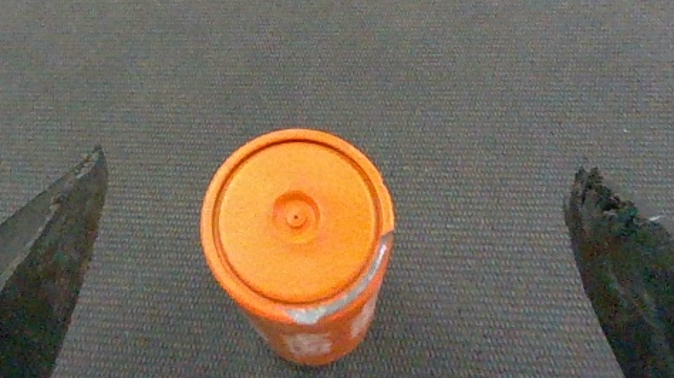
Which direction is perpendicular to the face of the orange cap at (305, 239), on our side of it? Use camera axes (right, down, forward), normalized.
[0.01, -0.39, -0.92]
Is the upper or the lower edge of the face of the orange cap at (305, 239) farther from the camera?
Upper
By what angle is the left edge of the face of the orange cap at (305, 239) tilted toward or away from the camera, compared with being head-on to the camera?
2 deg away
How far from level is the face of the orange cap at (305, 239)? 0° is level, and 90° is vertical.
3 deg
